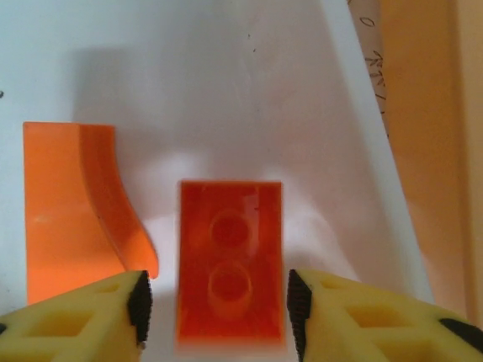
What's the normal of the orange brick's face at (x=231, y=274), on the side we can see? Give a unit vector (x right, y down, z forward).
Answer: (0.07, 0.04, -1.00)
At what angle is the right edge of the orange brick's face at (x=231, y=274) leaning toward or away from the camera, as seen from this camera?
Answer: 2 degrees away
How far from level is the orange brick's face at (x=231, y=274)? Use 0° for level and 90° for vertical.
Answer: 5 degrees
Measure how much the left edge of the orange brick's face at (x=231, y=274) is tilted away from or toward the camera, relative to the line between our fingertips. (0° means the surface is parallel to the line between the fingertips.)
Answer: 0 degrees
